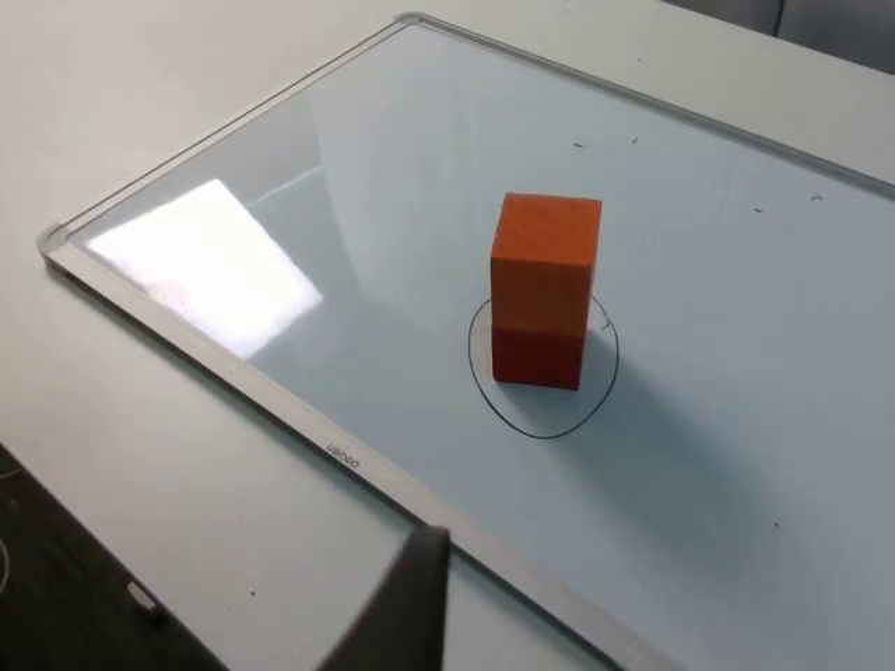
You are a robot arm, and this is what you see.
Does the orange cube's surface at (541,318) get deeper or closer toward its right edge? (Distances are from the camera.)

Closer

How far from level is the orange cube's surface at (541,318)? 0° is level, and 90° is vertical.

87 degrees

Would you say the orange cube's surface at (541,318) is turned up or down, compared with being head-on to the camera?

Down

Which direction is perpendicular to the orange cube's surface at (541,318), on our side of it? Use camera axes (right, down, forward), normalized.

(-0.21, 0.76, -0.62)

